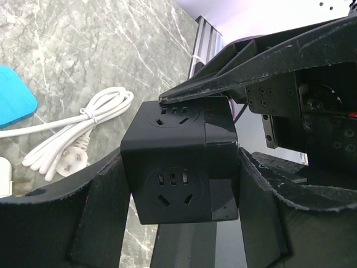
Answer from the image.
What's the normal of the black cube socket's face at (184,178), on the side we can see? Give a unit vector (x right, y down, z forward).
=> x=-0.09, y=0.42, z=-0.90
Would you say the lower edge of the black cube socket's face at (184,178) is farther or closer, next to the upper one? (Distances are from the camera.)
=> farther
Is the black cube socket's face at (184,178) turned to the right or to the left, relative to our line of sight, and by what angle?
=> 5 degrees to the left
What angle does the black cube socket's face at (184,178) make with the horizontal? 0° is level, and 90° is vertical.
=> 65 degrees
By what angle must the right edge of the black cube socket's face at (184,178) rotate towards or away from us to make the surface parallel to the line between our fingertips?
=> turn it 1 degree away from us
